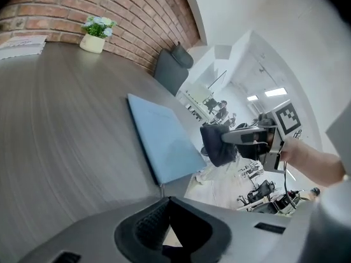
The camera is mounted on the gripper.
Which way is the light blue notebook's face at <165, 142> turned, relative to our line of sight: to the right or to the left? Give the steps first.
Normal (right, down, forward): [0.63, -0.65, -0.42]
Result: to the right
